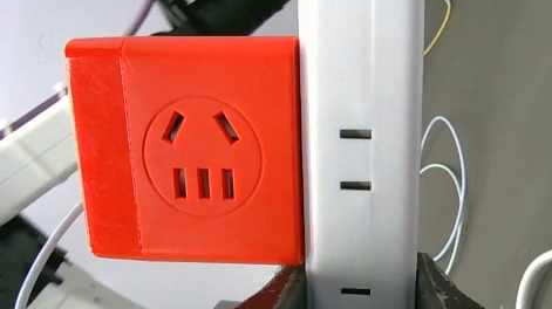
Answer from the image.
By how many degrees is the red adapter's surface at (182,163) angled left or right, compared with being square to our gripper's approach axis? left by 2°
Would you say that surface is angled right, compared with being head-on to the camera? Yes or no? no
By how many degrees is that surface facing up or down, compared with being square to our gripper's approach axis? up by 36°
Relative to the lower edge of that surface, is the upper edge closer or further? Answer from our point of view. closer
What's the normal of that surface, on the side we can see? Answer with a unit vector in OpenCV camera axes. x=-0.22, y=0.15, z=-0.96
